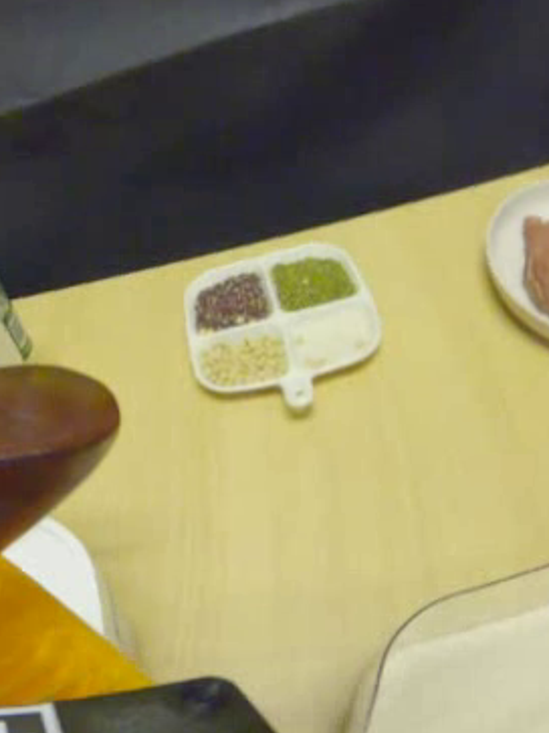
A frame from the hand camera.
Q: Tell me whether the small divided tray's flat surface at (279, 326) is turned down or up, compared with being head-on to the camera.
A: Up
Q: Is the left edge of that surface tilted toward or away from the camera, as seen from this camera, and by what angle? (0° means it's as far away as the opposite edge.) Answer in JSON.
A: {"direction": "away", "degrees": 12}
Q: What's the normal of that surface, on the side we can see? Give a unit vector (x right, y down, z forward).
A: (-0.14, -0.64, -0.76)
